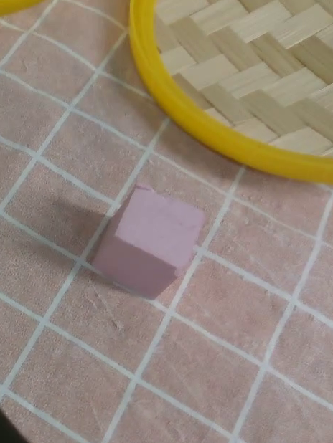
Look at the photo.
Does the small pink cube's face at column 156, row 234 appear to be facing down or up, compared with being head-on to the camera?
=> up
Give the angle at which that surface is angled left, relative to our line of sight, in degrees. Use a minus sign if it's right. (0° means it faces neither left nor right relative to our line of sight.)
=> -25
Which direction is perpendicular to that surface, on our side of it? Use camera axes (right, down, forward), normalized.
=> x=0.38, y=-0.50, z=-0.78
